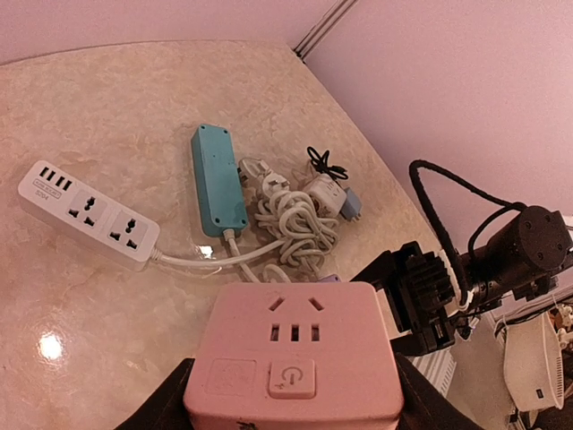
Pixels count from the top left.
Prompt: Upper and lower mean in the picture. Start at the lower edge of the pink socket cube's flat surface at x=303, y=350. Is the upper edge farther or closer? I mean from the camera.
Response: farther

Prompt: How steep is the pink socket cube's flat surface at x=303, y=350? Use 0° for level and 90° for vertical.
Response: 44 degrees

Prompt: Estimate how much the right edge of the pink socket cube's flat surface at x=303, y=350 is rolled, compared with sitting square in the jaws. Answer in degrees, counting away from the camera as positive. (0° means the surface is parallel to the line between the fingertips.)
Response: 0

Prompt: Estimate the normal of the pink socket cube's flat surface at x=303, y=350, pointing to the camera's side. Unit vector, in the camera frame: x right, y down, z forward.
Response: (-0.02, -0.88, -0.48)

